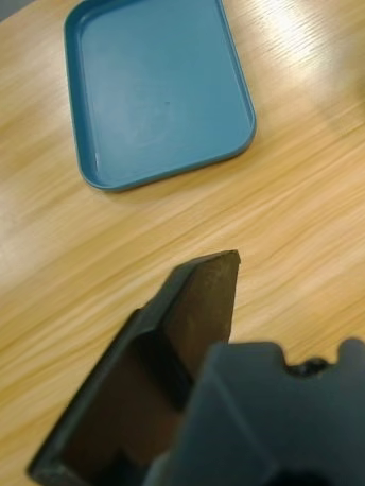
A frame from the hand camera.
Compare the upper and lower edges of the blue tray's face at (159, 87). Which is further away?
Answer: Upper.
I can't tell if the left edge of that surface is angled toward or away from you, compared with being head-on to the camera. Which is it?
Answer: Away.
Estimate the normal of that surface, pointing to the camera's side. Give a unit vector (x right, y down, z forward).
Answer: x=-0.48, y=-0.27, z=-0.84
